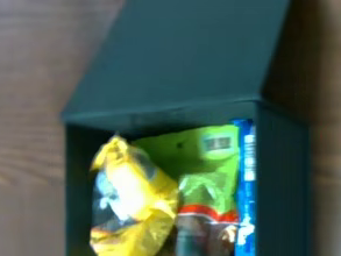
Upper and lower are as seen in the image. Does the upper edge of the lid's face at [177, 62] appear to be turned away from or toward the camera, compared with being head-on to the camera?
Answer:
Away.
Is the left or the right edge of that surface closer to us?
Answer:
Right.
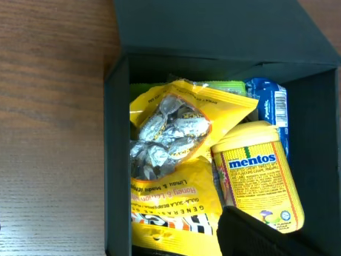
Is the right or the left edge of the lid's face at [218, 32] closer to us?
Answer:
Left.
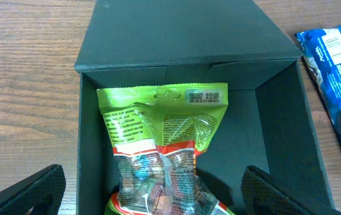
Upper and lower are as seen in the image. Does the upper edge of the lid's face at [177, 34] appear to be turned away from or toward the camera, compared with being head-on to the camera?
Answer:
Away.
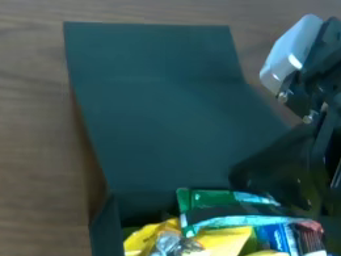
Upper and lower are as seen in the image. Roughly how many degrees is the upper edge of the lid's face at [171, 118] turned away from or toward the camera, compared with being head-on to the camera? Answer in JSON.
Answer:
{"direction": "away", "degrees": 61}
